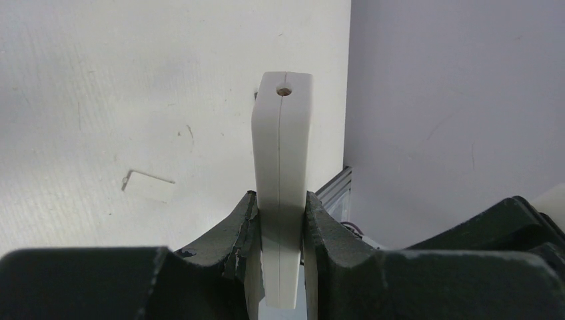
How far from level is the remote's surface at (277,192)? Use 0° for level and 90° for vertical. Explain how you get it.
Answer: Normal (right, down, forward): (-0.07, 0.61, -0.79)
Up: (0.82, 0.18, -0.54)
Result: 61°
